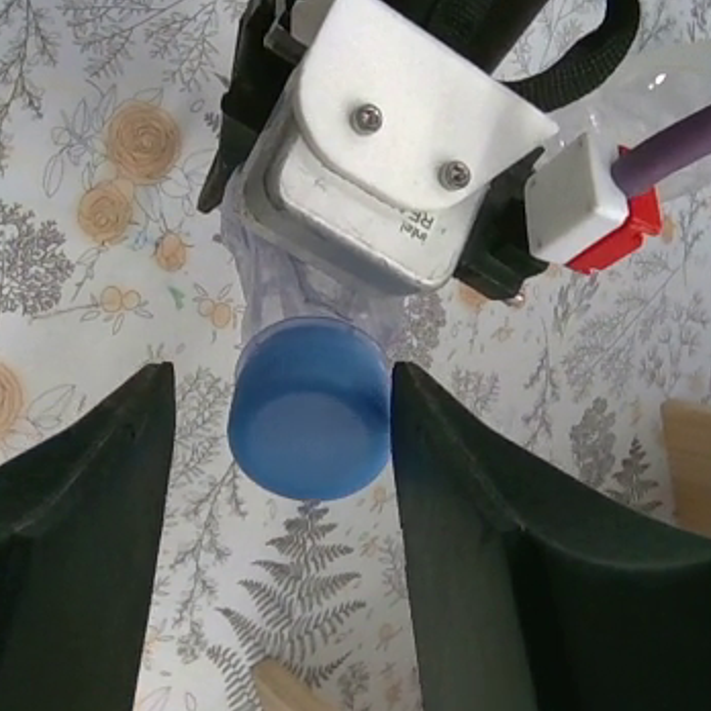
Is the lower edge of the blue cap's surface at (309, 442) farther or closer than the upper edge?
Farther.
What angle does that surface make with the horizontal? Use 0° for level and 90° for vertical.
38°.
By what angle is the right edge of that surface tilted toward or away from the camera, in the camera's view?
Away by 1°.
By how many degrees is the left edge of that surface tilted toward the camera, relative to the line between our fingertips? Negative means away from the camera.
0
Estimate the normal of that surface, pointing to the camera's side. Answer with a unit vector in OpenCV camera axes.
[0.07, 0.51, -0.86]
